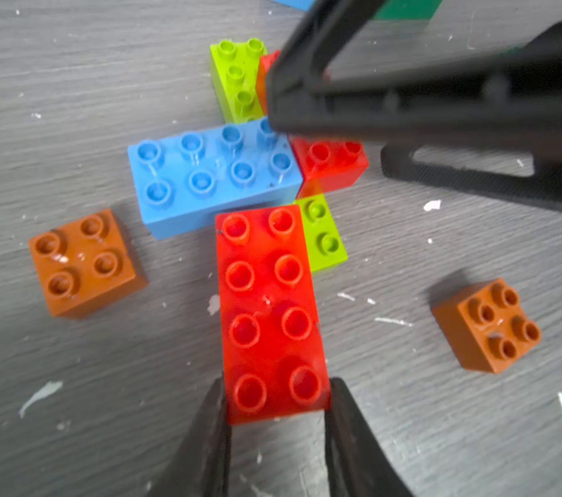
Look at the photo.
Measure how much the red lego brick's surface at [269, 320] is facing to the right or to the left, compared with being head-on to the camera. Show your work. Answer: Normal (right, down, forward): (0.06, -0.28, -0.96)
Result: To the right by 1°
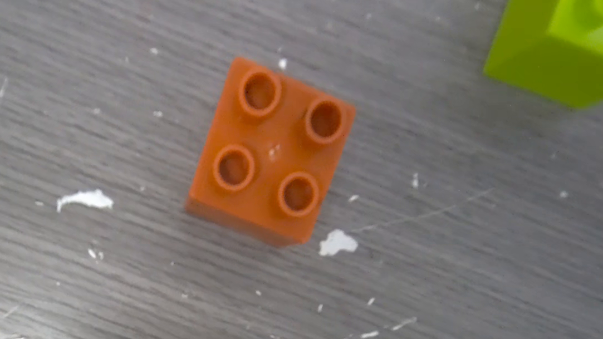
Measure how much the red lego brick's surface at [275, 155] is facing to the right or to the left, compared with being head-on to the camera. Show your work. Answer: Normal (right, down, forward): (0.33, -0.17, -0.93)
Result: To the right by 16°
